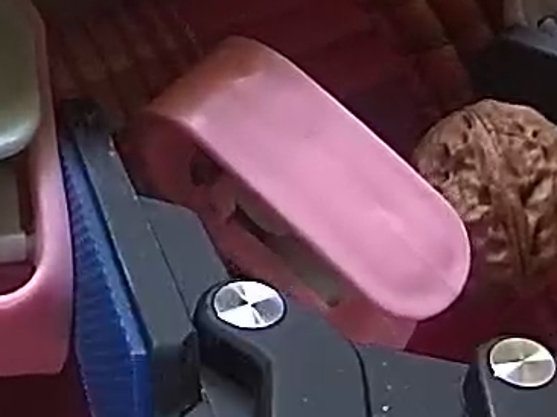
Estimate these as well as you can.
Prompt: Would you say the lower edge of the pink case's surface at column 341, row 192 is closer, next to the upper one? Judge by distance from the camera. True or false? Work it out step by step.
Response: Normal (right, down, forward): (0.28, -0.37, -0.88)
Result: true

